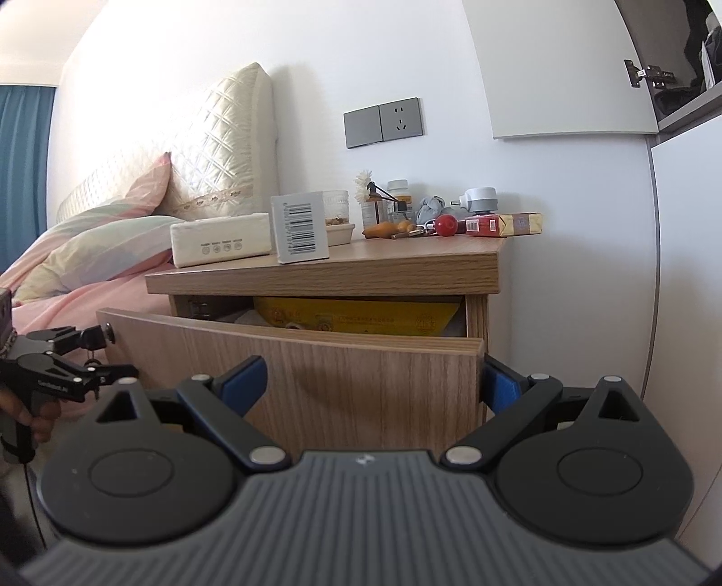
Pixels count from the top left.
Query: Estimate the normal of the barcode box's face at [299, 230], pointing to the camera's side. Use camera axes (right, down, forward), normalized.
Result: x=0.15, y=0.17, z=-0.97
